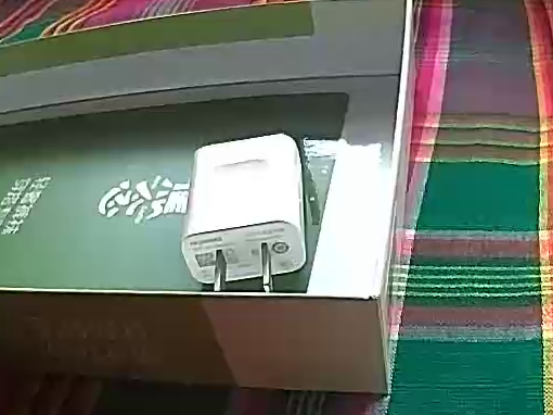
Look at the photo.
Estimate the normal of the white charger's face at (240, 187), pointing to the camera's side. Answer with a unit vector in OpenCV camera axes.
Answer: x=-0.16, y=-0.74, z=-0.66
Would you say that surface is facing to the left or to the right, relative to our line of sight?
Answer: left
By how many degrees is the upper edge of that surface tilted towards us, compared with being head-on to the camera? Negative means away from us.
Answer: -51
